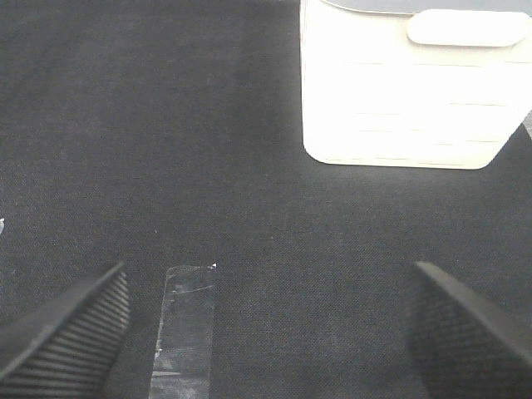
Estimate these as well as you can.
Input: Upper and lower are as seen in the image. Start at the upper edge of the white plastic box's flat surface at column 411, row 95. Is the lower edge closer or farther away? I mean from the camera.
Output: farther away
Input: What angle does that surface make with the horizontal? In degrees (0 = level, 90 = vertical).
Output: 84 degrees
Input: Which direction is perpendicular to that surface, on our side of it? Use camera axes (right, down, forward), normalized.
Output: x=-0.07, y=0.85, z=-0.53
